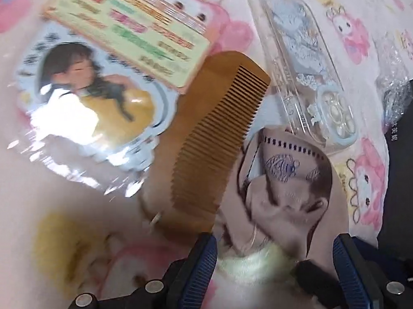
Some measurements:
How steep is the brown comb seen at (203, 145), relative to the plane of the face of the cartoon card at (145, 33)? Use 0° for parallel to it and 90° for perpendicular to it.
0 deg.

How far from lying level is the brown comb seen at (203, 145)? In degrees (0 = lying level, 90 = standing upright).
2 deg.

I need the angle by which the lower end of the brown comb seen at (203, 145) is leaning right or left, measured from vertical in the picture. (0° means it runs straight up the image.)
24 deg left.

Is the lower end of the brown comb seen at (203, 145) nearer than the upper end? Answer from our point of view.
Yes.

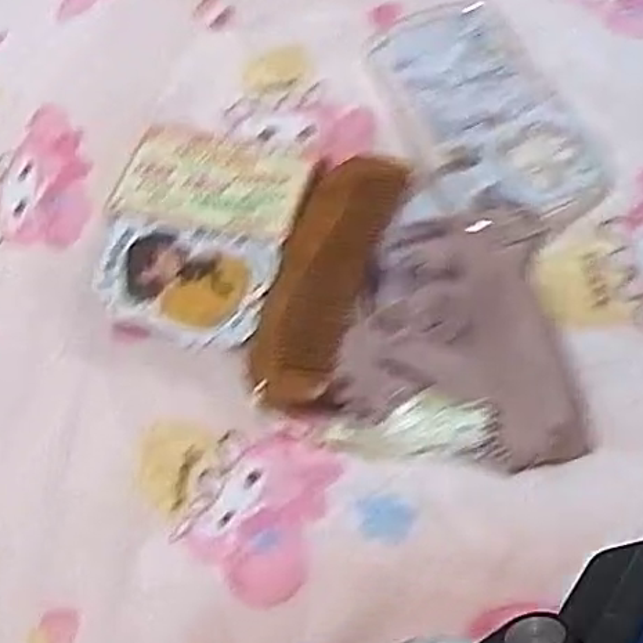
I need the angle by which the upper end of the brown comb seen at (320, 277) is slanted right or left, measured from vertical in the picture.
21 deg right.

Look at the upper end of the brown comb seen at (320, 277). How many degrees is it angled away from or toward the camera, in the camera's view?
28 deg away.

